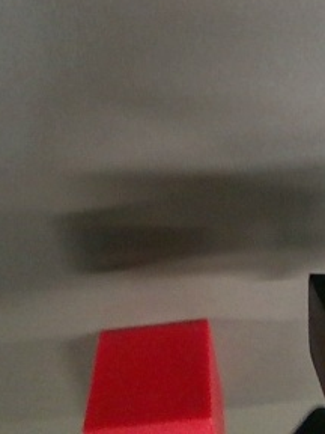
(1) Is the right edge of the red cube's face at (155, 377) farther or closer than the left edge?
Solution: Closer.
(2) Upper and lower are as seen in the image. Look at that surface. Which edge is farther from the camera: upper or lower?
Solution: Upper.
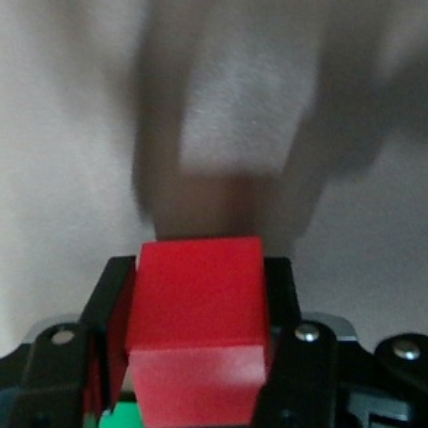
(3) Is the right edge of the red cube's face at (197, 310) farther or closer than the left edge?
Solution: Closer.
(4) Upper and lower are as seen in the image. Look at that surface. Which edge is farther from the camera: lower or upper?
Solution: Upper.
